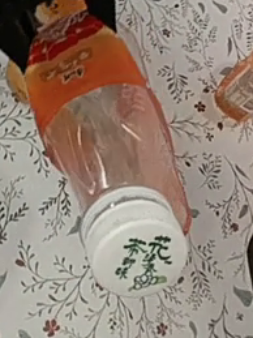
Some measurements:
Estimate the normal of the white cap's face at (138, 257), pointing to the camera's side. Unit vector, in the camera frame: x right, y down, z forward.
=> (0.19, 0.38, -0.90)
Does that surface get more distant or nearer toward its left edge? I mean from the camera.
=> nearer
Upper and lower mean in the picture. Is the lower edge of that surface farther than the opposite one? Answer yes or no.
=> yes
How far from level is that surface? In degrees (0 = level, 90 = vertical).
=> 42°
